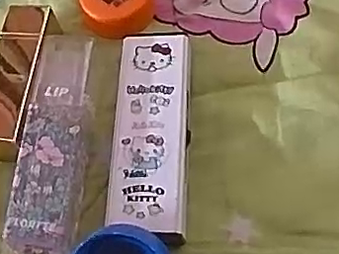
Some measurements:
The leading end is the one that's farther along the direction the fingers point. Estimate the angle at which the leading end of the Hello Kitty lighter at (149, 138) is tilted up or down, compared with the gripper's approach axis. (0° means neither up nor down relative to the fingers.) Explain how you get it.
Ends: upper (155, 32); lower (143, 242)
Axis, lower to upper (right, down, forward): [0.04, -0.91, 0.42]
Fingers: [0.02, -0.60, 0.80]
Result: up by 28°
